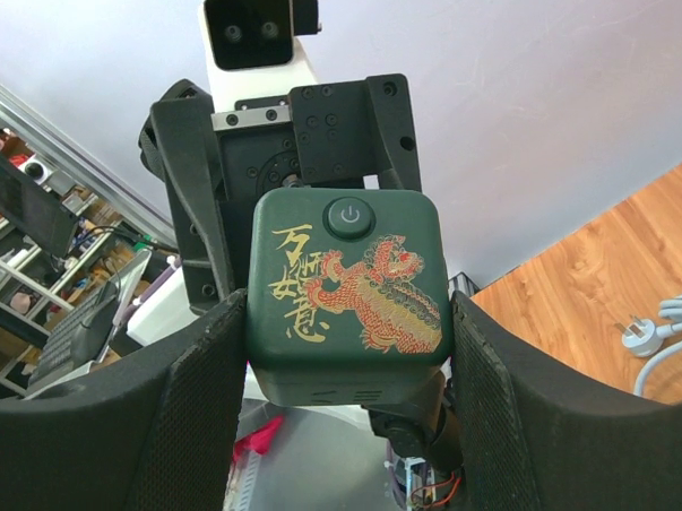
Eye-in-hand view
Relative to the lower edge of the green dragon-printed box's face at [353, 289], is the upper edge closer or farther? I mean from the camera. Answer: Farther
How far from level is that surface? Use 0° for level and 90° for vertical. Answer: 55°
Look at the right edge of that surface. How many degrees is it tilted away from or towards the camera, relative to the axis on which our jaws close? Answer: Away by 4°
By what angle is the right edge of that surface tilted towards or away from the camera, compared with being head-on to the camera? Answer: Away by 2°
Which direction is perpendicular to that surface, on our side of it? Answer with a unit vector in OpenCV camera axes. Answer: x=0.01, y=-0.44, z=-0.90
